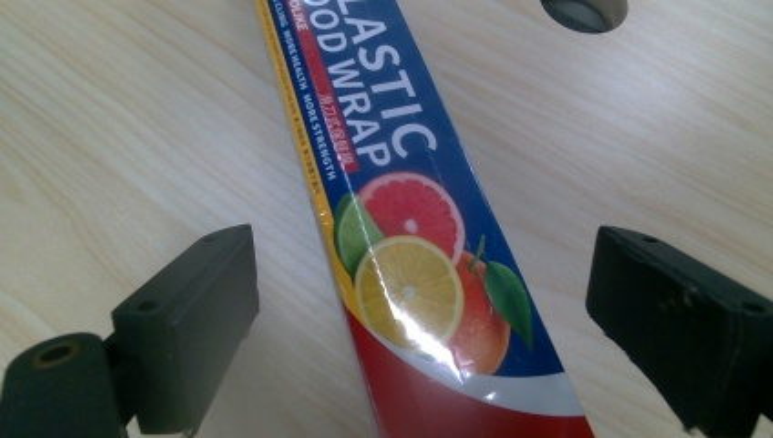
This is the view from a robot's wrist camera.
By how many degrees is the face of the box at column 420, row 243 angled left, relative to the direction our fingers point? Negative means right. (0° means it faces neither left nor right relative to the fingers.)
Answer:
-2
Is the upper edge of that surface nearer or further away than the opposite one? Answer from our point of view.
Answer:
Further away.
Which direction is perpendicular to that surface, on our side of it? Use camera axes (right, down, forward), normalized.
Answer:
x=0.04, y=-0.32, z=-0.95
